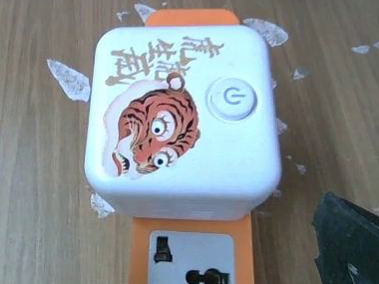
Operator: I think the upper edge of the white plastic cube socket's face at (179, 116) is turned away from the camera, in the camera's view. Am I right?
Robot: yes
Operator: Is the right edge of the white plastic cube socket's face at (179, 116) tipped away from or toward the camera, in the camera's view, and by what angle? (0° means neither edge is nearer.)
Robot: 1° away
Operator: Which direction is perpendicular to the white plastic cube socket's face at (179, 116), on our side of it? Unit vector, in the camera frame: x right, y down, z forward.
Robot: x=0.05, y=-0.28, z=-0.96
